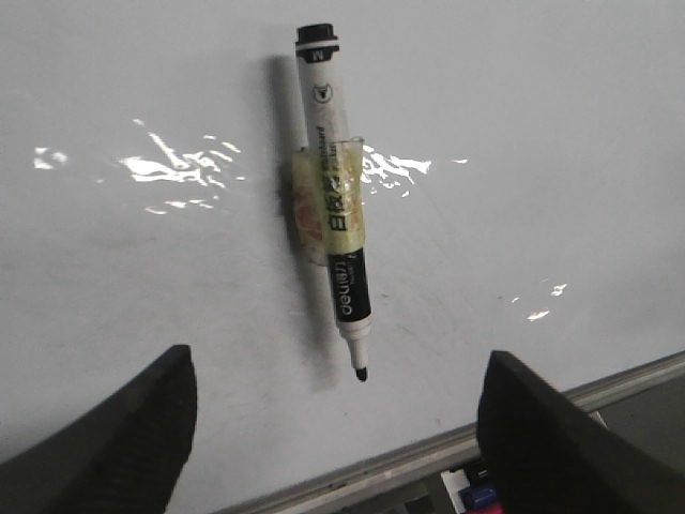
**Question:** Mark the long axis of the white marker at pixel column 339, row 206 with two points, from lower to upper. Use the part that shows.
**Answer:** column 362, row 380 and column 315, row 24

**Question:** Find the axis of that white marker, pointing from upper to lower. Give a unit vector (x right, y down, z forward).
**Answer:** (0.13, 0.94, 0.32)

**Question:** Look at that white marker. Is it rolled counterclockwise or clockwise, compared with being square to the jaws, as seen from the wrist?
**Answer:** Counterclockwise

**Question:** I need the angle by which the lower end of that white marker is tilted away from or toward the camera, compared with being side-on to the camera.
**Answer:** 15 degrees away

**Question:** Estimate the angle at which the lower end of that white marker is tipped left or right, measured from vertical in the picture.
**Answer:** 8 degrees right

